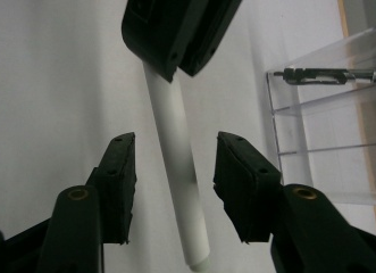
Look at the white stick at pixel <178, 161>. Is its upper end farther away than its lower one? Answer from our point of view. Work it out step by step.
Ends: upper <159, 60>; lower <198, 271>
Axis, lower to upper (right, down, forward): x=-0.17, y=-0.96, z=-0.22
Result: no
